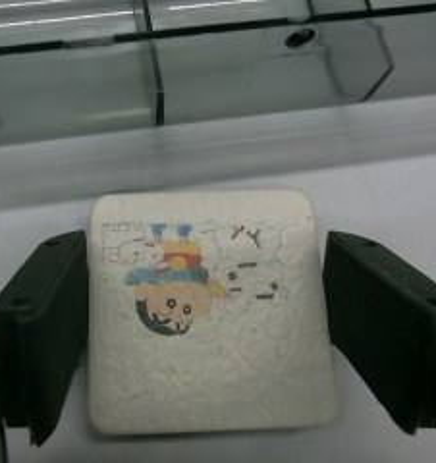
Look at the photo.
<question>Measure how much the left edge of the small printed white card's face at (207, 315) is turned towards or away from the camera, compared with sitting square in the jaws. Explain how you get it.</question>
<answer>Normal (right, down, forward): (0.12, -0.25, -0.96)
Line between the fingertips: (0.99, 0.00, 0.11)
Result: Towards the camera by 1°.</answer>
